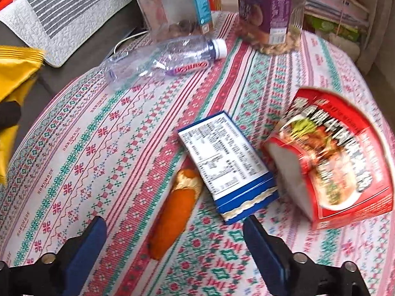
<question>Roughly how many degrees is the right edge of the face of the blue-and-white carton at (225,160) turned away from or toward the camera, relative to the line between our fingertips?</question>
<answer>12 degrees toward</answer>
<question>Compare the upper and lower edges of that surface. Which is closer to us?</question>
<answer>Lower</answer>
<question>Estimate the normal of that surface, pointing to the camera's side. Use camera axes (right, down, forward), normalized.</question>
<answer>[-0.11, -0.56, -0.82]</answer>
